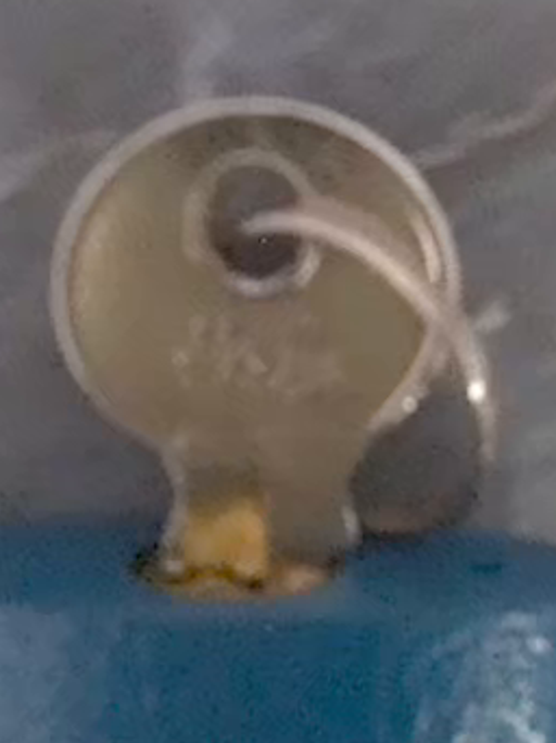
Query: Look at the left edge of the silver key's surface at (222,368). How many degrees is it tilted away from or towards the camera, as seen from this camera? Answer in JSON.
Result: {"direction": "away", "degrees": 5}
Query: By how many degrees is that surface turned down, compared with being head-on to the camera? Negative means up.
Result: 5
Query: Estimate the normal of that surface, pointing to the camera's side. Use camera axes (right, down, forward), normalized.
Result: [-0.06, 0.10, -0.99]
